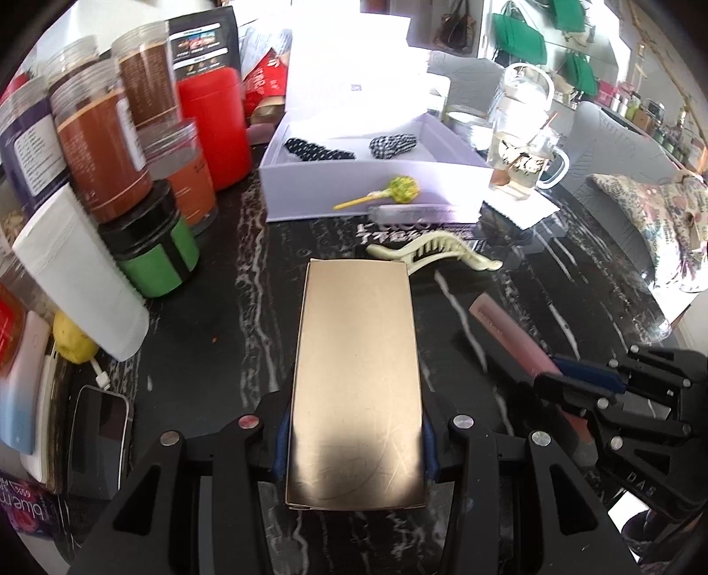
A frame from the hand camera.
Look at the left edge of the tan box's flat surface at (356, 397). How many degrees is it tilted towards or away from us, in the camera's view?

2° towards.

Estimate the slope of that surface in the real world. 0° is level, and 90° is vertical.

4°.

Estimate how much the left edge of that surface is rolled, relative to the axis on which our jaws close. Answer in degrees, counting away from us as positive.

0

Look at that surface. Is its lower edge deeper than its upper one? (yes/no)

No.

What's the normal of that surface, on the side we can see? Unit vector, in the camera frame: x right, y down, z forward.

(0.02, -0.58, -0.82)

